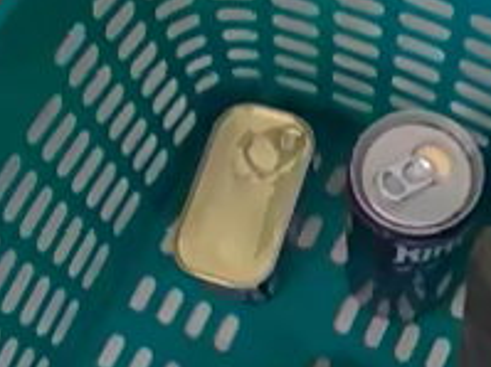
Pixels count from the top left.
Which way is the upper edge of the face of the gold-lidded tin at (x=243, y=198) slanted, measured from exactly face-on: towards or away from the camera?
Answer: Away from the camera.
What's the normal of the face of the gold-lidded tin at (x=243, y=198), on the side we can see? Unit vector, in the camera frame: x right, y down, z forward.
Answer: [-0.10, -0.37, -0.92]
